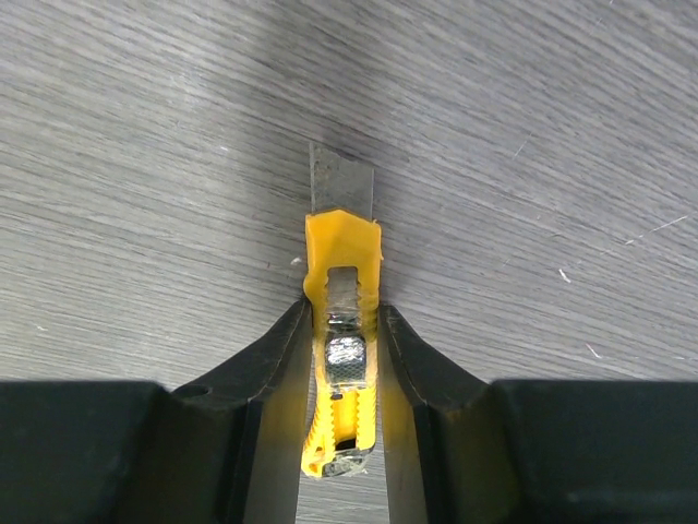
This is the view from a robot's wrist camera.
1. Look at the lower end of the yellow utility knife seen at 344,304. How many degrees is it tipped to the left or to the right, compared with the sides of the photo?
1 deg right
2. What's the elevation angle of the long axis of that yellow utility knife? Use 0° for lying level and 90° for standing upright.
11 deg
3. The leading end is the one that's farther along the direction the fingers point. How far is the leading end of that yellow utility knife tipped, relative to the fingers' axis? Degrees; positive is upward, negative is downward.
63
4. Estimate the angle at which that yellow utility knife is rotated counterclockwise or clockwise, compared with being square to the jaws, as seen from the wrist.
1 deg CCW
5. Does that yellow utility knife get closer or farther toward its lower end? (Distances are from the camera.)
Farther
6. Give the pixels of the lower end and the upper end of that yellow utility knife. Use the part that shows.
348,476 and 340,144
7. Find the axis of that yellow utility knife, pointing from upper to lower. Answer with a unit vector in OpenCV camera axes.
(0.02, 0.92, 0.40)
